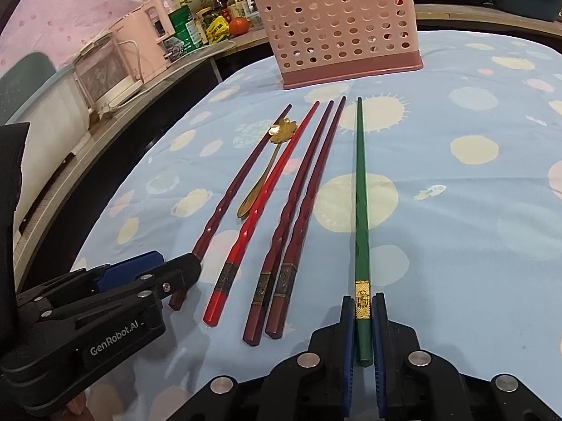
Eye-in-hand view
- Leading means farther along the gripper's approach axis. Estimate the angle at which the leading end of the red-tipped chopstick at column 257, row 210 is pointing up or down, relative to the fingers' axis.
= 39° up
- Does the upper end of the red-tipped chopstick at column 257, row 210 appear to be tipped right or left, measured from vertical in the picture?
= right
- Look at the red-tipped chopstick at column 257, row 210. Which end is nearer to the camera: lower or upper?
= lower
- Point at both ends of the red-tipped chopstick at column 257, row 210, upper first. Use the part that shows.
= column 318, row 101 and column 208, row 325
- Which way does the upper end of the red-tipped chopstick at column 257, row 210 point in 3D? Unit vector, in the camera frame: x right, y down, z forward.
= [0.33, -0.75, 0.58]
